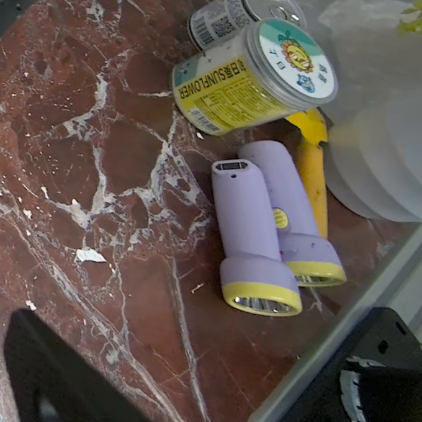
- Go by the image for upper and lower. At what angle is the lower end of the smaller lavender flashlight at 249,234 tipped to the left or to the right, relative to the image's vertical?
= Right by 13 deg
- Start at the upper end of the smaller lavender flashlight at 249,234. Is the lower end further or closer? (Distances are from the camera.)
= Closer
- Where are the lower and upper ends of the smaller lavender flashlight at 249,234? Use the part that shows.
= 268,315 and 232,159
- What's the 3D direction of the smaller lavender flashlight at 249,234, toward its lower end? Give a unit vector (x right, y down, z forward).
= [0.07, 0.91, -0.40]
